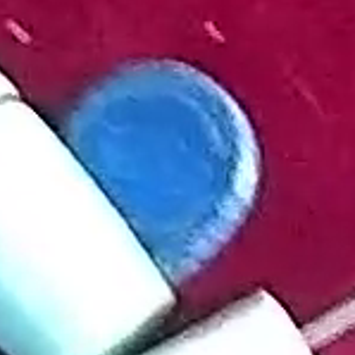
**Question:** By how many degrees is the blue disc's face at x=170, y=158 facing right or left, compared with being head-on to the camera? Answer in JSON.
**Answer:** {"direction": "left", "degrees": 1}

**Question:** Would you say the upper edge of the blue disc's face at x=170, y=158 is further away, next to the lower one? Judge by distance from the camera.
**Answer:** yes

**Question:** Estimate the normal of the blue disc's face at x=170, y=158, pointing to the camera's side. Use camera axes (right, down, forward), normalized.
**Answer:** [-0.02, -0.26, -0.96]

